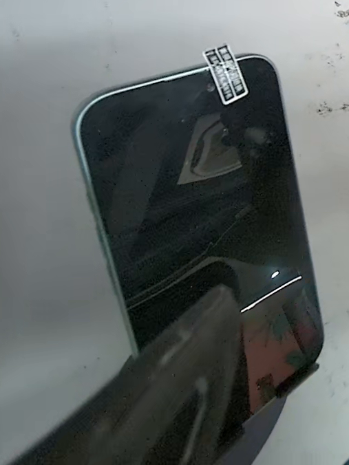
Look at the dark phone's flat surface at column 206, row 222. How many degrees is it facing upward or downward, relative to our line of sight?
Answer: 20° downward.
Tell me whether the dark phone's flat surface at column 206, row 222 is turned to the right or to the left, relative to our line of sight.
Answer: To the right.
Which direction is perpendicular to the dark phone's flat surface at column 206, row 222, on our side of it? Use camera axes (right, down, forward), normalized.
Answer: [0.34, 0.33, -0.88]
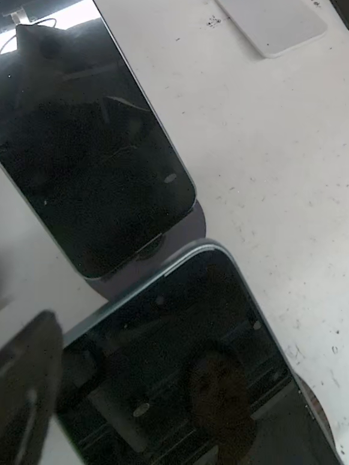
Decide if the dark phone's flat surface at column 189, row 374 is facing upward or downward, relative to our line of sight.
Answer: Downward.
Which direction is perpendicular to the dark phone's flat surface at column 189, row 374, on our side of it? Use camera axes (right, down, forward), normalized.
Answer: [0.20, 0.25, -0.95]
